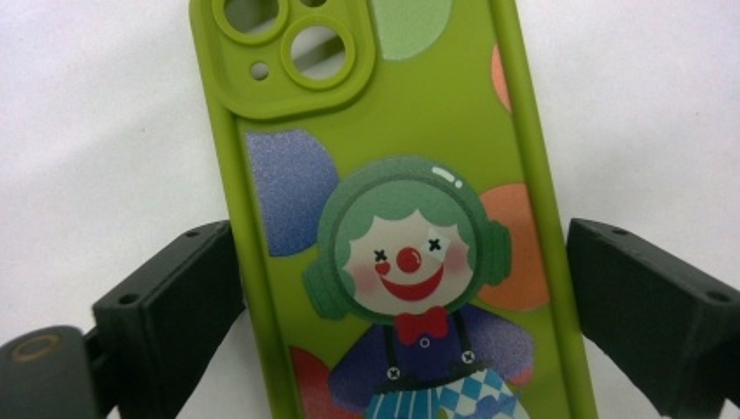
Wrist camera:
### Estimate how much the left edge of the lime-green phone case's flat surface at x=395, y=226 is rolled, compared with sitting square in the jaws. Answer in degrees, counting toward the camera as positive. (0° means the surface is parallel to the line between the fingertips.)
1

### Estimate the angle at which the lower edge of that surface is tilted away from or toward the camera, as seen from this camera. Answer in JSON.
{"direction": "away", "degrees": 2}

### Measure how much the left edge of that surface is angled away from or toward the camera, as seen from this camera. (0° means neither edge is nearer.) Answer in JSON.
{"direction": "toward", "degrees": 5}

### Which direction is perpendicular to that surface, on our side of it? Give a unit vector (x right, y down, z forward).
[0.03, -0.01, -1.00]

